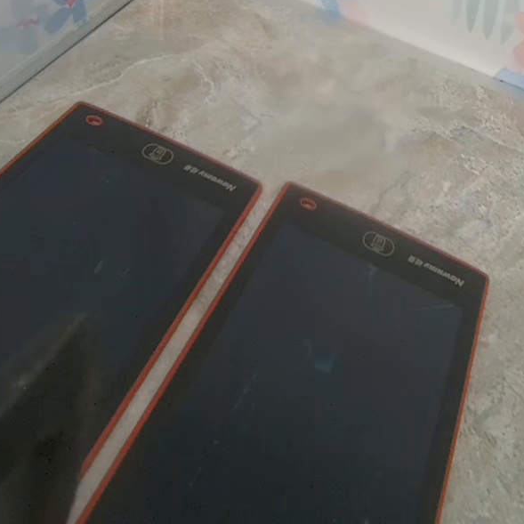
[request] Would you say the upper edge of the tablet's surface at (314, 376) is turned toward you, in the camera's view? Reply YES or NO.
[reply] NO
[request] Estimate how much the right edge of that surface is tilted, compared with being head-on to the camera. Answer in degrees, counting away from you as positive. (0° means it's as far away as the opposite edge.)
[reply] 8
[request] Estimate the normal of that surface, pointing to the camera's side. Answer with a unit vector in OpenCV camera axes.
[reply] (0.07, -0.55, -0.83)
